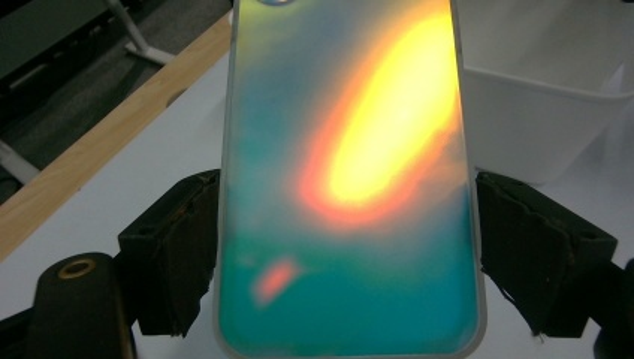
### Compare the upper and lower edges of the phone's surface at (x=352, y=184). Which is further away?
The upper edge

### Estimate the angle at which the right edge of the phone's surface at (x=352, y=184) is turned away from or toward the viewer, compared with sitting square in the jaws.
0°

